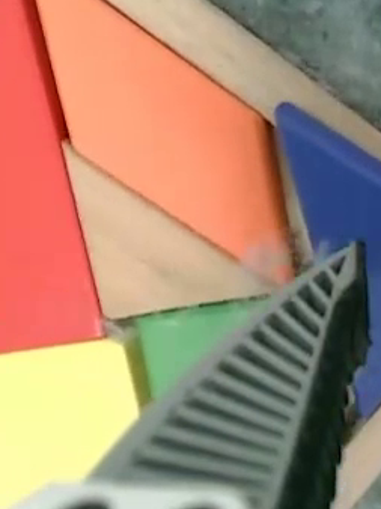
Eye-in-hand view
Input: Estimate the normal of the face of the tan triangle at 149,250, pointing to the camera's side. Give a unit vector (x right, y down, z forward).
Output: (-0.35, 0.35, -0.87)
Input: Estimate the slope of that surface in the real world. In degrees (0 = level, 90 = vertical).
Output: 1 deg
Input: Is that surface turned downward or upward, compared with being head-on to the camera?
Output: Down
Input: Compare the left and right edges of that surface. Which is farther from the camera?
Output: Left
